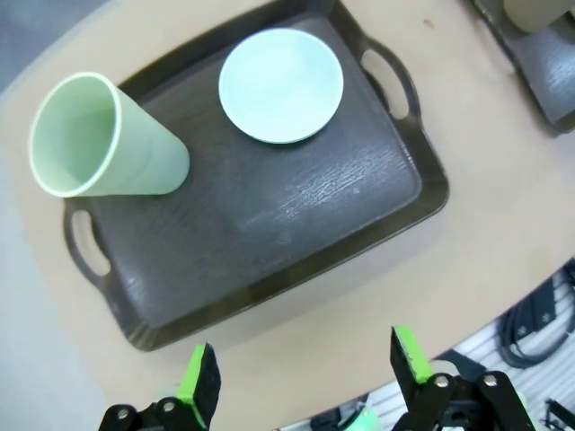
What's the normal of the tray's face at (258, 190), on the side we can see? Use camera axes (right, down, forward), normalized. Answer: x=-0.06, y=0.03, z=-1.00
